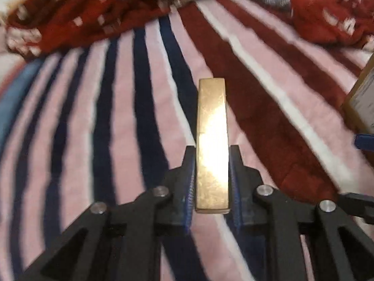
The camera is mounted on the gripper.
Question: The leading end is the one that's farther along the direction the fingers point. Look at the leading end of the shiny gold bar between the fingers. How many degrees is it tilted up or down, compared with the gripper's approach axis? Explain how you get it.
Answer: Ends: upper (211, 78); lower (213, 213)
Axis, lower to upper (right, down, forward): x=0.05, y=-0.90, z=0.43
Fingers: x=0.10, y=-0.46, z=0.88
Result: 37° up

